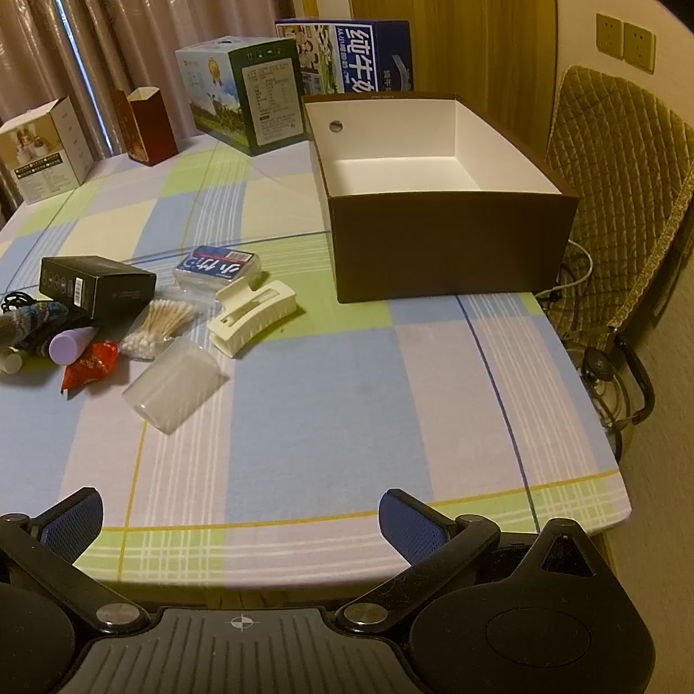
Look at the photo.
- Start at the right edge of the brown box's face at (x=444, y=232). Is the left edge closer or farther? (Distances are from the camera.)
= Closer.
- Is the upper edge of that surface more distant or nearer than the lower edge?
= Nearer.
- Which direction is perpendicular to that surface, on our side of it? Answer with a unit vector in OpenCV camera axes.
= (0.11, 0.74, -0.66)
